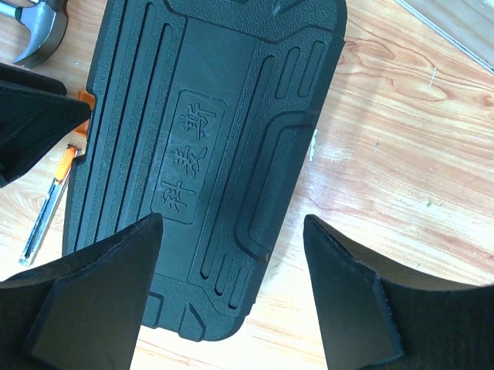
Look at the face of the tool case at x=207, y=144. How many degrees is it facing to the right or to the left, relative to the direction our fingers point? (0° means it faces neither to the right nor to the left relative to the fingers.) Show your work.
Normal (right, down, forward): x=-0.04, y=0.18, z=-0.98
Fingers: x=0.00, y=-0.77, z=0.64
Result: to the left by 4 degrees
